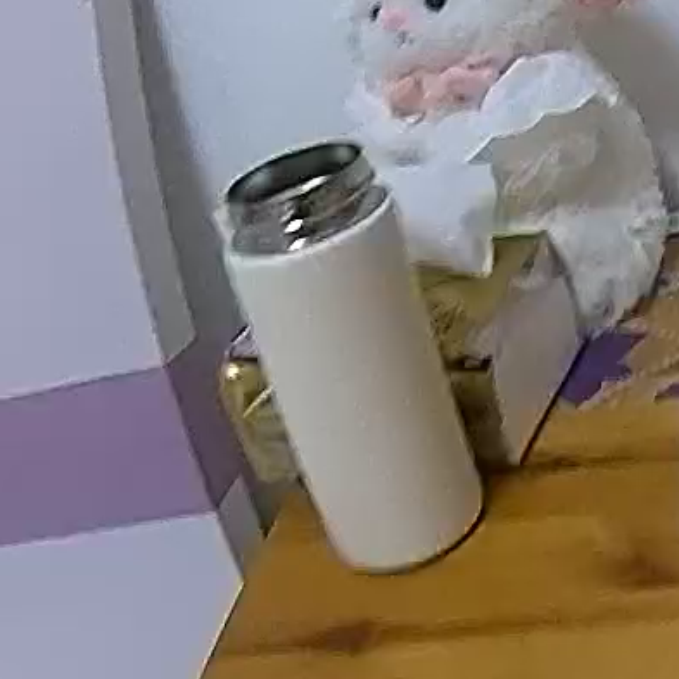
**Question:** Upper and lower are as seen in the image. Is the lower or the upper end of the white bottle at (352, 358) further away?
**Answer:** the lower end

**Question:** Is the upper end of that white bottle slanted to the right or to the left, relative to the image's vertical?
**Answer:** to the left

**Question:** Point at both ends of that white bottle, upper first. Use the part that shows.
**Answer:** (293, 149) and (422, 565)

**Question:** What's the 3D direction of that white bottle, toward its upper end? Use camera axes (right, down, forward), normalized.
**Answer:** [-0.29, -0.87, -0.40]

